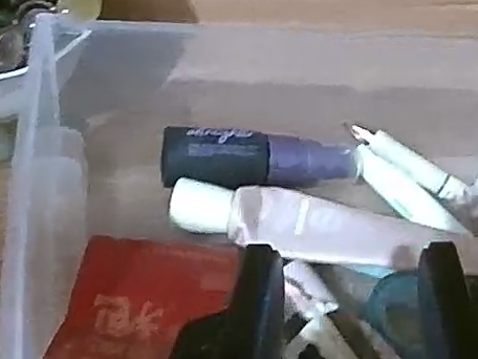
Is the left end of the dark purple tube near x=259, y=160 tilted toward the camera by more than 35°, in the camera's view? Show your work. Ends: left x=160, y=153; right x=358, y=167
Axis, right to left (right, down, forward): (-0.95, -0.05, -0.31)
Result: No.
